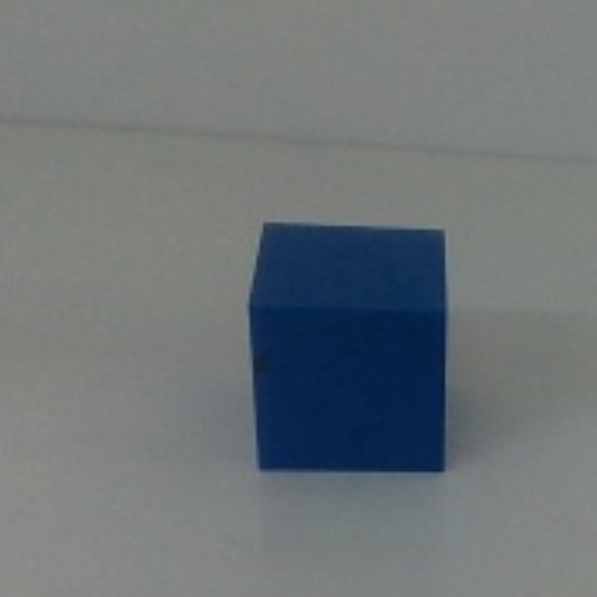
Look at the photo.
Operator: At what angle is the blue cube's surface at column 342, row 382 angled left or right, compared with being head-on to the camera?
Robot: left by 3°
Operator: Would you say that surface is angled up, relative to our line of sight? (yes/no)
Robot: no
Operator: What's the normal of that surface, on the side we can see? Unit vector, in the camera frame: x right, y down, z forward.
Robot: x=-0.08, y=0.46, z=-0.88
